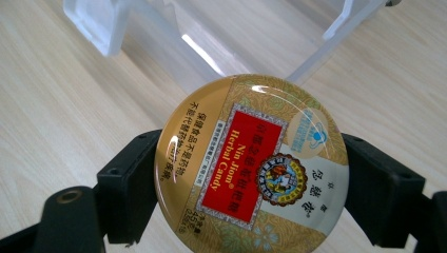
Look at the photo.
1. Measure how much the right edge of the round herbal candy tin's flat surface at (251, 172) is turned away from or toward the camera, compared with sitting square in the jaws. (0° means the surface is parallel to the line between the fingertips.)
Toward by 1°.
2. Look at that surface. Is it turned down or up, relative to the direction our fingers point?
Up.
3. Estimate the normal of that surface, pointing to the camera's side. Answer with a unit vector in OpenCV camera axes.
x=-0.01, y=-0.13, z=-0.99
